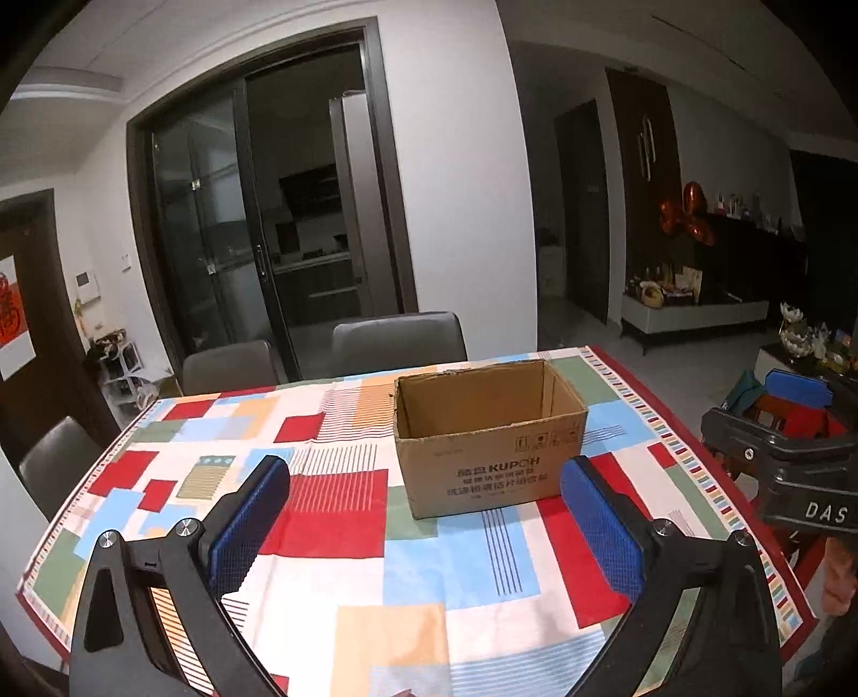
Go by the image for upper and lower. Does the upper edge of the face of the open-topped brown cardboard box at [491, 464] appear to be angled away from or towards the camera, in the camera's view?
Towards
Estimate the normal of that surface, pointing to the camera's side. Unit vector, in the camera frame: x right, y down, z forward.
[0.06, 0.41, -0.91]
